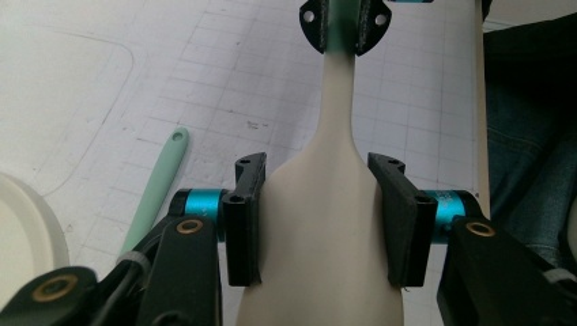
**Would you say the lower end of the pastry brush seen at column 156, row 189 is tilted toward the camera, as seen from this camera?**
yes

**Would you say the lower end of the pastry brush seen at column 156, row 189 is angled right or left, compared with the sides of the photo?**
left

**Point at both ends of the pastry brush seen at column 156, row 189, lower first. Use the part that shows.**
column 126, row 256 and column 183, row 128

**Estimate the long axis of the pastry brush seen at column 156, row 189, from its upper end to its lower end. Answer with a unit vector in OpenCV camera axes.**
x=-0.24, y=0.89, z=-0.38

